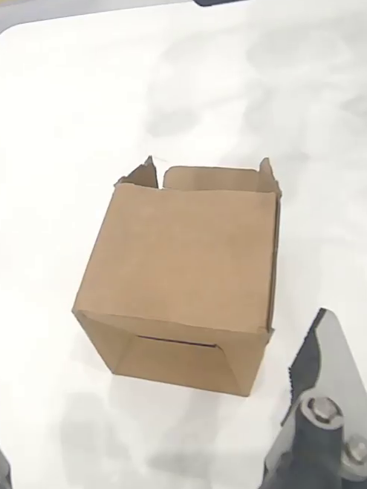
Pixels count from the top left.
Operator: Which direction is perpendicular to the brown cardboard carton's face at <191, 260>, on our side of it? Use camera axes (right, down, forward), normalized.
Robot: x=-0.04, y=-0.63, z=-0.77
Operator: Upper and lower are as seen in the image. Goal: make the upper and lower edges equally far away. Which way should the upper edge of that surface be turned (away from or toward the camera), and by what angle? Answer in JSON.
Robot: {"turn": "toward", "degrees": 37}
